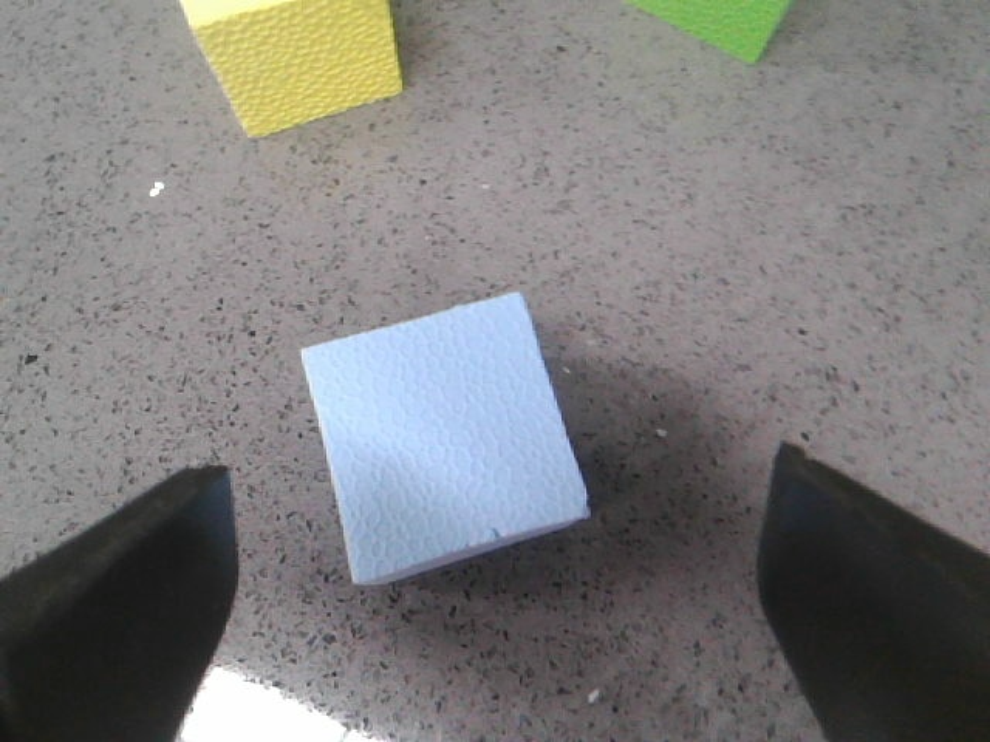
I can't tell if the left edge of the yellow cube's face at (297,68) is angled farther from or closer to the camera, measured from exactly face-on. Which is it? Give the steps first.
Normal (right, down, forward): x=0.35, y=0.91, z=-0.23
Result: closer to the camera
